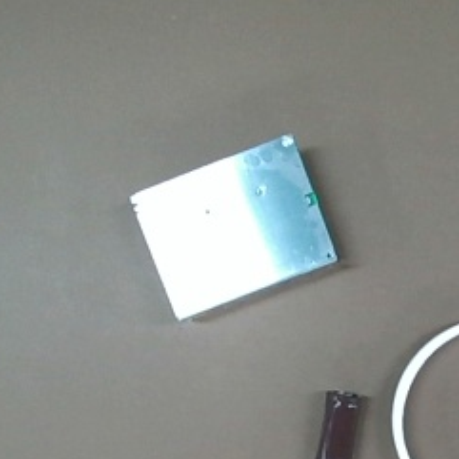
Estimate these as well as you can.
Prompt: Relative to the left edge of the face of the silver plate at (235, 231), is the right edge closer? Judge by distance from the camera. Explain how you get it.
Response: Normal (right, down, forward): [-0.16, -0.11, -0.98]
Result: yes

